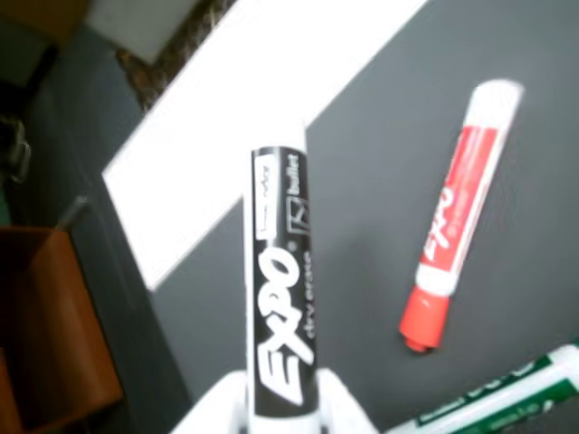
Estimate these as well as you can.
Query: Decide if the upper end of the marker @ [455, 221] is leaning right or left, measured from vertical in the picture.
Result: right
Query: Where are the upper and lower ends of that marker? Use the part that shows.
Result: [498, 79] and [415, 350]
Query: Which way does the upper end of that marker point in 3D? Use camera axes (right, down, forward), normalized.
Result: x=0.26, y=-0.96, z=-0.06
